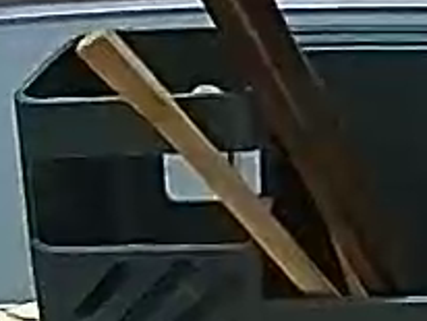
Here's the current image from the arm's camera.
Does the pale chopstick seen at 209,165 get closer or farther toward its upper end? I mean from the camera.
Closer
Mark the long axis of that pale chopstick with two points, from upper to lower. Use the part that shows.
89,31 and 328,300
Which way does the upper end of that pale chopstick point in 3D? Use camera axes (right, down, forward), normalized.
[-0.61, -0.69, -0.39]
